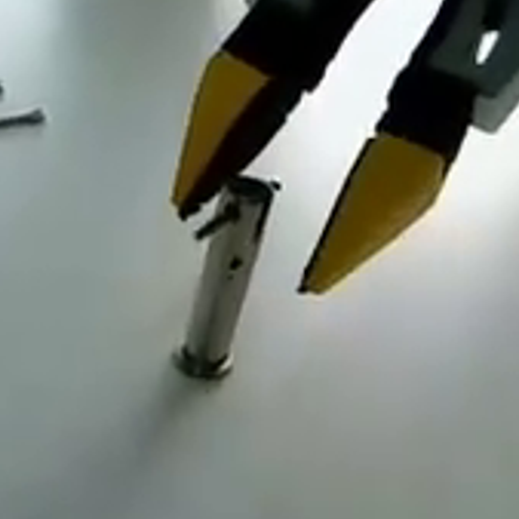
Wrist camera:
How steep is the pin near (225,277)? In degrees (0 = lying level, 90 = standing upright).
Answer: 88 degrees
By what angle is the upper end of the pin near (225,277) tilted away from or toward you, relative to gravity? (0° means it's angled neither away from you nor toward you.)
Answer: 2 degrees away from me
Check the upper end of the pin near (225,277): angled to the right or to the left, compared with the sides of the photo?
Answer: to the right
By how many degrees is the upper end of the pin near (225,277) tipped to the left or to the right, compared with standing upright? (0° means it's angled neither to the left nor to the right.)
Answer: 1 degree to the left
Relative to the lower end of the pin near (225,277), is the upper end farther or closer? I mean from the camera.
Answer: closer
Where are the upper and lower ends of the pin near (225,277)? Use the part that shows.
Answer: (250,176) and (198,379)
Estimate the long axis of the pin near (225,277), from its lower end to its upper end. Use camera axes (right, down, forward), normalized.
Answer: (0.23, -0.82, -0.52)
